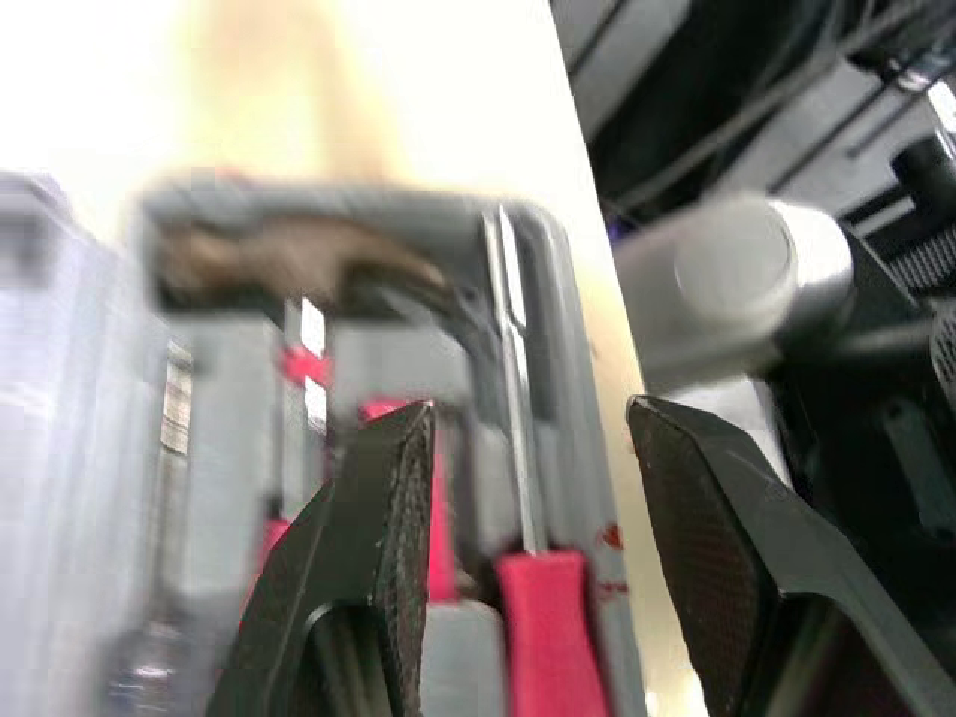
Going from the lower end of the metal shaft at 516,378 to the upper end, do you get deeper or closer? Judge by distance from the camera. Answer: Deeper.
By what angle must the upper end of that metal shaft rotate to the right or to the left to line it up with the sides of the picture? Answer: Turn it 6 deg to the right.
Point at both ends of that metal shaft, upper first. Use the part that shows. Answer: 499,208 and 533,552
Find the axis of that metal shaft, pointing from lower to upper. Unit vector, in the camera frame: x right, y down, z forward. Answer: (-0.07, -0.94, 0.34)
